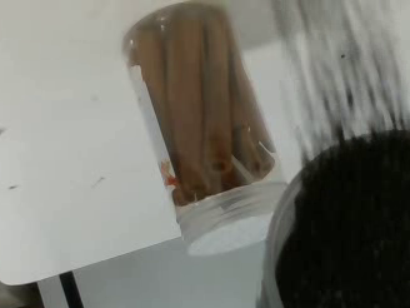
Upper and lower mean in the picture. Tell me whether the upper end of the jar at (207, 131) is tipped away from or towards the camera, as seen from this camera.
away from the camera
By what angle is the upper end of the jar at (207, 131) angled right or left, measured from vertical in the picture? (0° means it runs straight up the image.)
left by 17°
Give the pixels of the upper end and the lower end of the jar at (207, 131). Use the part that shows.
(168, 6) and (243, 245)
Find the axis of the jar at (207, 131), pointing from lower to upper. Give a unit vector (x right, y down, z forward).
x=-0.28, y=-0.90, z=0.34
